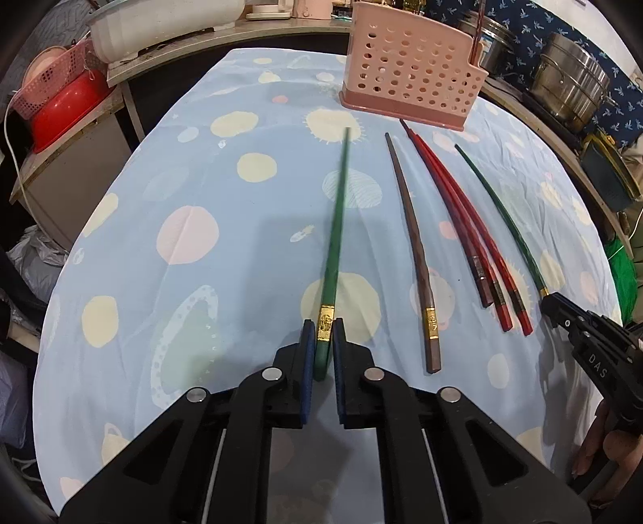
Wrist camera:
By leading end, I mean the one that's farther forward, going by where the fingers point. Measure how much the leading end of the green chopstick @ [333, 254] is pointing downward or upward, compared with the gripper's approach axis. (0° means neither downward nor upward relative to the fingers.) 42 degrees up
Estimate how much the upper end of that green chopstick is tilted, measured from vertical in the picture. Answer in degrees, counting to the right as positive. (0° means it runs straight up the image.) 7
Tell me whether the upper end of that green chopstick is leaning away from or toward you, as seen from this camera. away
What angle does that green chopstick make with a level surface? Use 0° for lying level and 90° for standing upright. 2 degrees
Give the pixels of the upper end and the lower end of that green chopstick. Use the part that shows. [348, 127] and [317, 381]
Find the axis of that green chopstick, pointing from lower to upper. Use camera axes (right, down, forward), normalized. [0.13, -0.84, 0.53]
